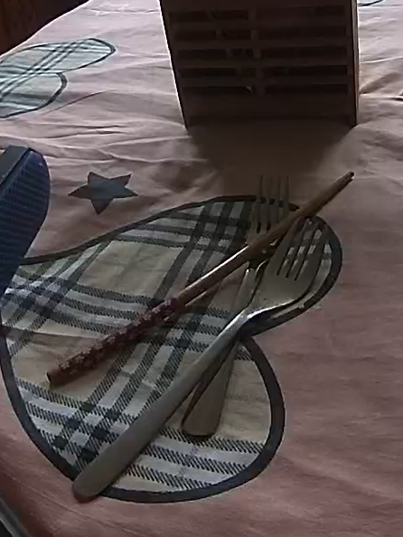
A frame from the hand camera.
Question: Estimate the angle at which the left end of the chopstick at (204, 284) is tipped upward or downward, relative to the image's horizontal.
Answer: 34° down

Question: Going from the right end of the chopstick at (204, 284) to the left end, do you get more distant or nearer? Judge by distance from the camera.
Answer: nearer

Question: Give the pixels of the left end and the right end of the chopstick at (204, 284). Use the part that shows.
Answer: (48, 380) and (353, 173)

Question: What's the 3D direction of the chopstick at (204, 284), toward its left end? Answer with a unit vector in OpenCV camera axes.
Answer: (-0.75, 0.53, -0.38)

